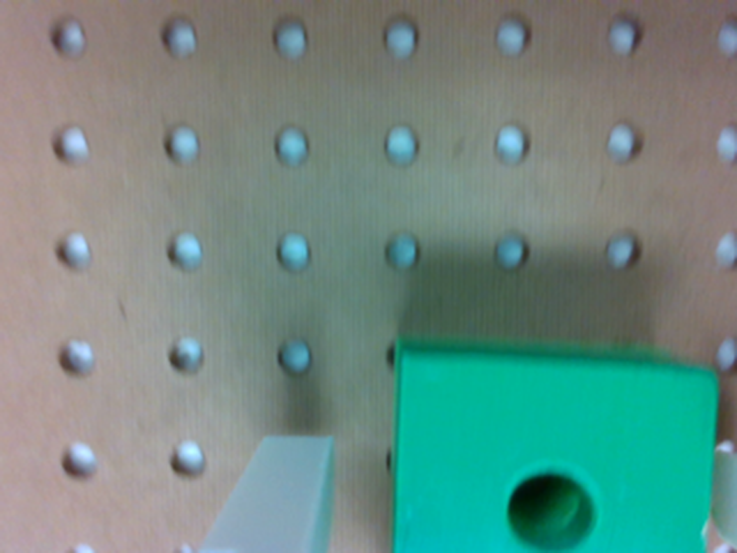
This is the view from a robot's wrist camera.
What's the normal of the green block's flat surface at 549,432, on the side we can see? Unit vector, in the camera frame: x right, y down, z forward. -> x=-0.01, y=0.03, z=-1.00
